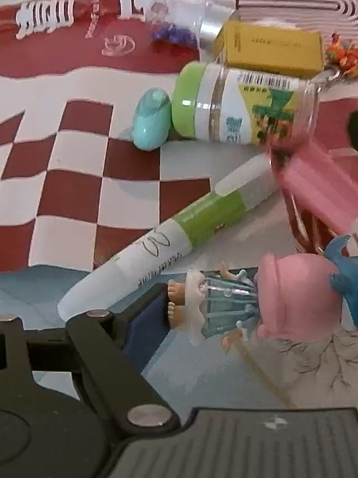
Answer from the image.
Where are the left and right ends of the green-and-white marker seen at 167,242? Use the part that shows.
62,318 and 275,167
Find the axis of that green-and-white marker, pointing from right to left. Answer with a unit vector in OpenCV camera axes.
[-0.78, 0.55, -0.29]
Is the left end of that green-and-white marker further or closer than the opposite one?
closer
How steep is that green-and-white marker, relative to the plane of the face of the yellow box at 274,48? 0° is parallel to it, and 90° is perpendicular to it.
9°
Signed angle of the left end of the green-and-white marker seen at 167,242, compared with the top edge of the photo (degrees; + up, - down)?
-35
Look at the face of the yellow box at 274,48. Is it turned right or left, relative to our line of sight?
right
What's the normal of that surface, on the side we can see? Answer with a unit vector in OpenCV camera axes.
[0.16, 0.01, -0.99]
